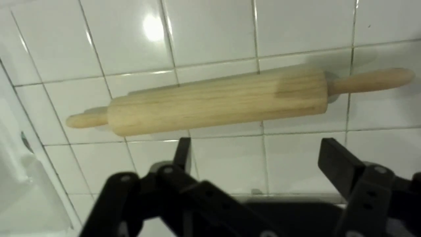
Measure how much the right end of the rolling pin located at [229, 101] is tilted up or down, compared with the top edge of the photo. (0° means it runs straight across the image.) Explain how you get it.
Ends: right [414, 76]; left [66, 123]
Result: 8° up.
